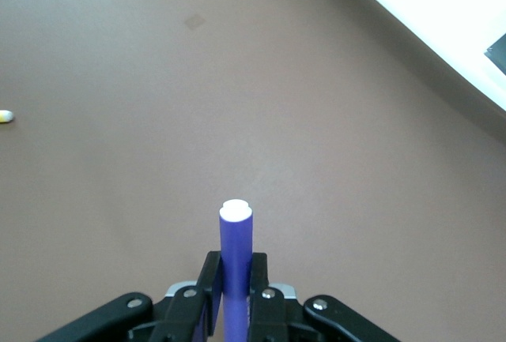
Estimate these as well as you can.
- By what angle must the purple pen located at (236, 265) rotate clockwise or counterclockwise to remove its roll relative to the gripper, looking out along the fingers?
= turn it counterclockwise by 3 degrees
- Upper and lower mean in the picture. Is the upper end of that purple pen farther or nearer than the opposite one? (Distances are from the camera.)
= nearer
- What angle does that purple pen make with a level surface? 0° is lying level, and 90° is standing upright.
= 37 degrees
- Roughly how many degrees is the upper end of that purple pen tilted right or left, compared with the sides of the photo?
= 0 degrees
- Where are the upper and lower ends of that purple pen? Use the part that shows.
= (236, 199) and (235, 341)
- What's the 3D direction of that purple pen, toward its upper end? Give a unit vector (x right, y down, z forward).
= [0.02, -0.94, -0.35]
